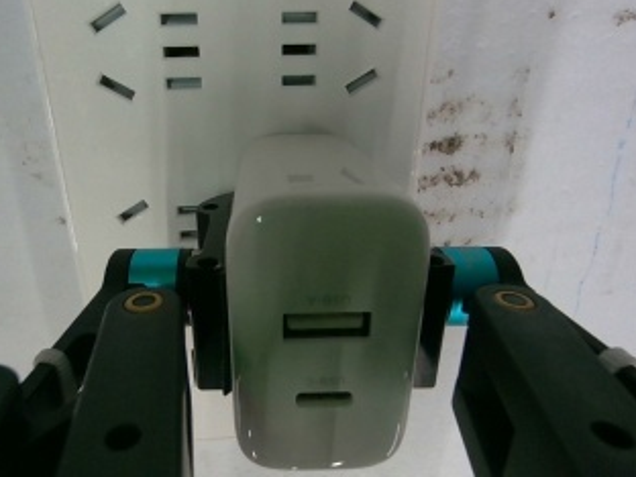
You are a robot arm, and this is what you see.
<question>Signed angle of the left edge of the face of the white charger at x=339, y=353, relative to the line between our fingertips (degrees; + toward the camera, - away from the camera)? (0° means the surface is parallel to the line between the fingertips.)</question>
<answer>1</answer>
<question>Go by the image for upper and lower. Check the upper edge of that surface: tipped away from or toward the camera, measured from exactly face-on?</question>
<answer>Toward the camera.</answer>
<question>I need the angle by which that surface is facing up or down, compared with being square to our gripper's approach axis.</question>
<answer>Down by 2 degrees.</answer>
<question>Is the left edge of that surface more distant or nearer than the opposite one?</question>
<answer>Nearer.</answer>
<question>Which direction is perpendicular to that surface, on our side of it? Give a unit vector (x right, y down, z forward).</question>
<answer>x=0.15, y=0.36, z=-0.92</answer>
